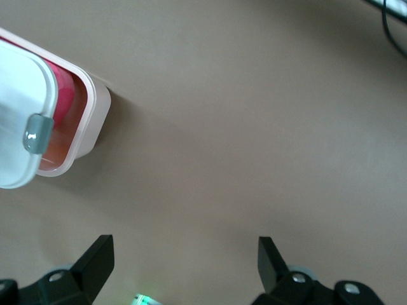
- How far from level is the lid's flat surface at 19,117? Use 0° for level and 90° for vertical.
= 1°
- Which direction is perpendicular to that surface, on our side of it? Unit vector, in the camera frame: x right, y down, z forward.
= (-0.06, 0.15, -0.99)
